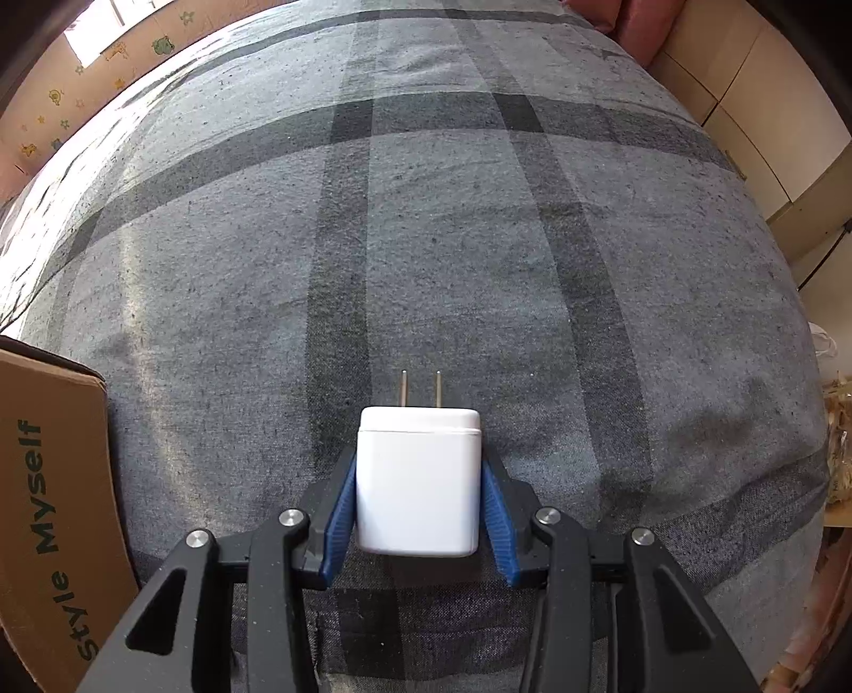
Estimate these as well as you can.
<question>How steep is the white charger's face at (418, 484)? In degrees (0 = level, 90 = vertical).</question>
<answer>2°.</answer>
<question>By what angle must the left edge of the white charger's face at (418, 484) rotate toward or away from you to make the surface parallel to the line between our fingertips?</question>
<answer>Turn it 2° toward me.</answer>
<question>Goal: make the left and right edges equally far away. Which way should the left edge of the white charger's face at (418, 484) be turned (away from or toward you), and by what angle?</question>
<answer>Turn it 3° toward me.</answer>
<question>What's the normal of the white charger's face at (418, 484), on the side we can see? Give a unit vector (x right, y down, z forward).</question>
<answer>[-0.02, -0.32, -0.95]</answer>
